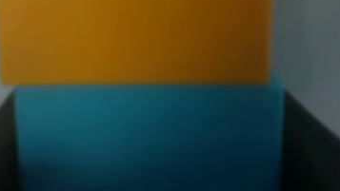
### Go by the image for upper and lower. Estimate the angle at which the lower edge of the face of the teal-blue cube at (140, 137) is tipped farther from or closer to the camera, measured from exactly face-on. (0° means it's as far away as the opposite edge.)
farther by 31°

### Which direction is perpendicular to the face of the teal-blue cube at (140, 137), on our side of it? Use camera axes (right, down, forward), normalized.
(0.04, 0.45, -0.89)

